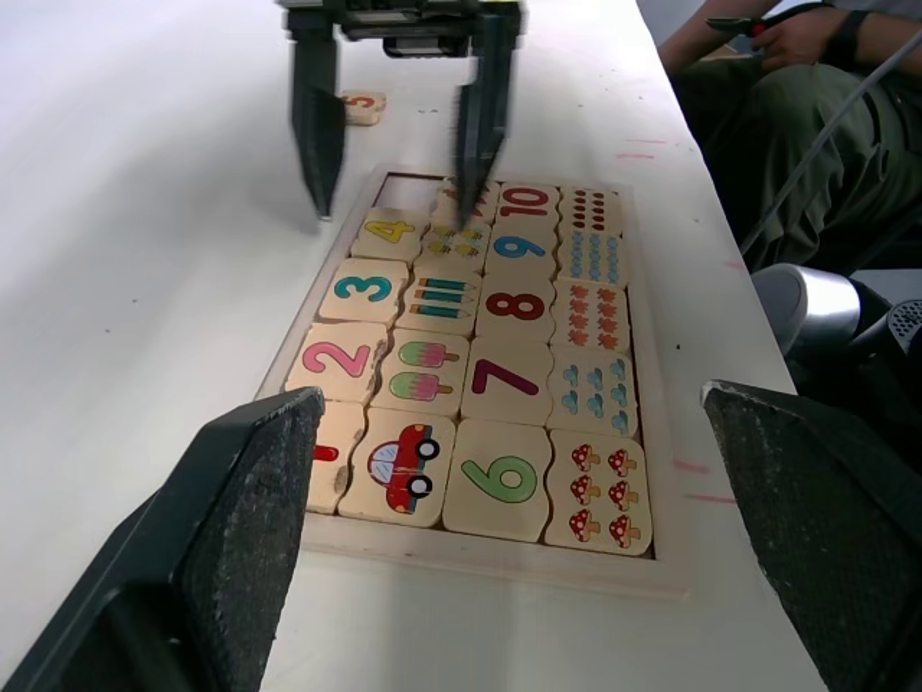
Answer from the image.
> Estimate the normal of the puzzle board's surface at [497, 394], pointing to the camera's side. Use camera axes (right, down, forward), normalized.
[0.04, -0.70, -0.72]
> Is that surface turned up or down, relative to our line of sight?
Up.
